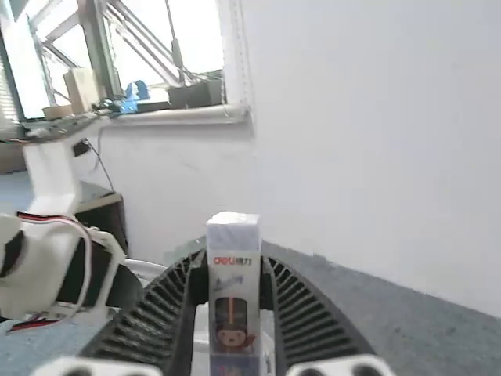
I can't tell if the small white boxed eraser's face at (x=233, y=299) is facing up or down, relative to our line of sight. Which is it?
Down
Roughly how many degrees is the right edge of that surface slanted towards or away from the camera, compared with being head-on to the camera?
Towards by 8°
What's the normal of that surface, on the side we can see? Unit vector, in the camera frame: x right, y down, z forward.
(-0.09, 0.15, -0.99)
